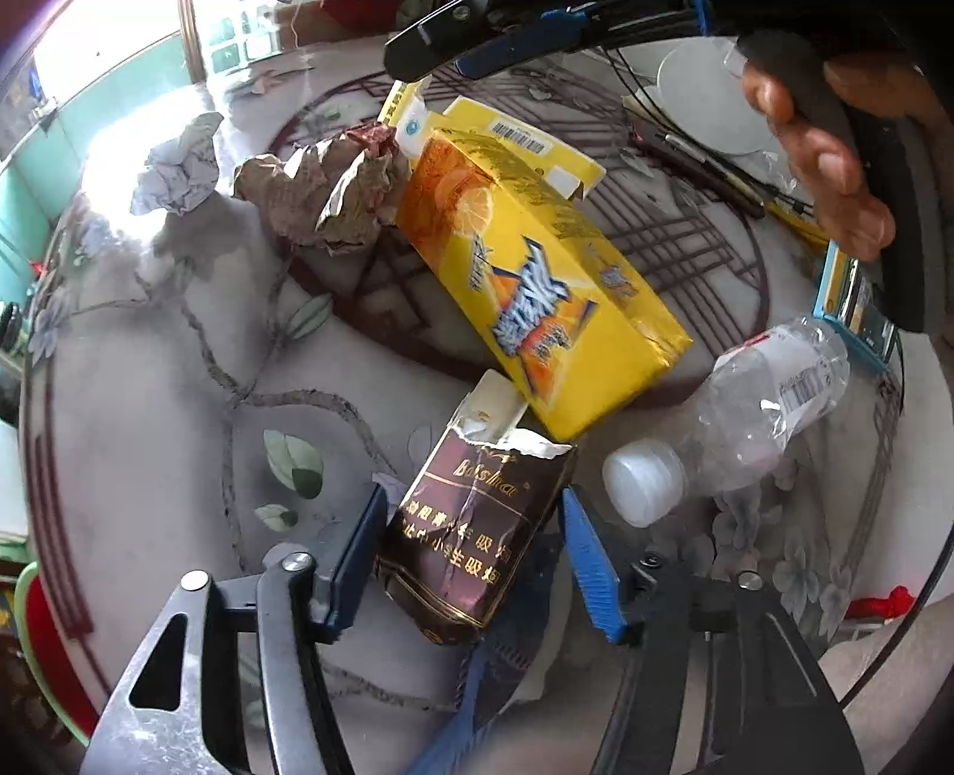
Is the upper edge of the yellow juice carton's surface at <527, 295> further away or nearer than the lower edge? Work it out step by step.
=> Normal (right, down, forward): x=-0.71, y=0.30, z=-0.63
Result: Nearer.
